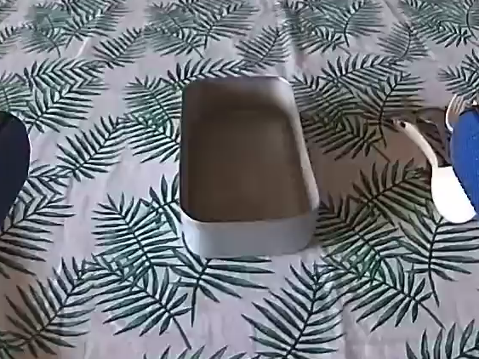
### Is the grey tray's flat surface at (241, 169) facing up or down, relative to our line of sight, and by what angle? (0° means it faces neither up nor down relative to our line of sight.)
up by 41 degrees

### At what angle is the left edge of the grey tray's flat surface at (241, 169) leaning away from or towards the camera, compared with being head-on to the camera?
towards by 1 degree

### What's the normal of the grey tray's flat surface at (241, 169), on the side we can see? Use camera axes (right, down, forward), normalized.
(0.02, -0.64, -0.77)

